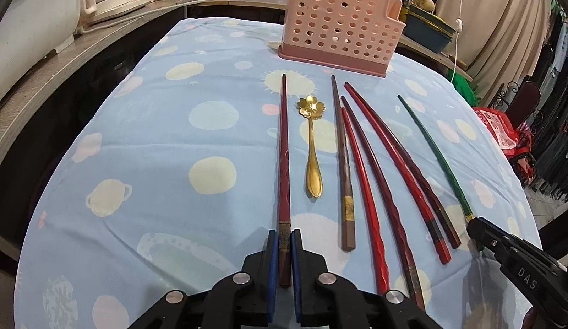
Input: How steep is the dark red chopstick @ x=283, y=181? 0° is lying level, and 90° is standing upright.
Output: 2 deg
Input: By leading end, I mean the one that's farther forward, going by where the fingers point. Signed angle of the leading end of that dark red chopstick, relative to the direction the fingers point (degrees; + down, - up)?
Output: -36
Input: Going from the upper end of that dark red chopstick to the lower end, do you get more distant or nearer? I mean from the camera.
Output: nearer
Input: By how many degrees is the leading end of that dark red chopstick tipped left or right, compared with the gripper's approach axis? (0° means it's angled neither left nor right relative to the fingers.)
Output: 0 deg
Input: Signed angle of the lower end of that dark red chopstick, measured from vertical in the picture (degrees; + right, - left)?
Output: 0
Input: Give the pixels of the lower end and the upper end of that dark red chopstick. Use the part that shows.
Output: x=284, y=288 and x=283, y=74
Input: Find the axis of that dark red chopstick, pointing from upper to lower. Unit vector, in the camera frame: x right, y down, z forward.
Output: (0.00, 0.74, -0.67)
